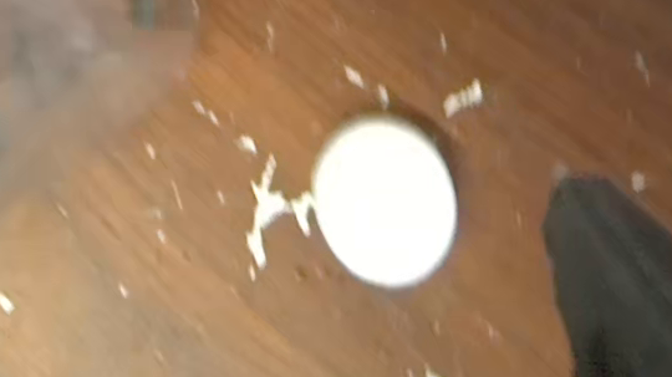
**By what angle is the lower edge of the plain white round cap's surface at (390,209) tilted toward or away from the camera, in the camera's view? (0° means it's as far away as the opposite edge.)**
Away by 6 deg

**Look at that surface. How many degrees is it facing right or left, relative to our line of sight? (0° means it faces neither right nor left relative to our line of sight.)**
Right by 8 deg

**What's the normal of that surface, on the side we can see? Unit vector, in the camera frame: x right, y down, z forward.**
(0.08, 0.09, -0.99)

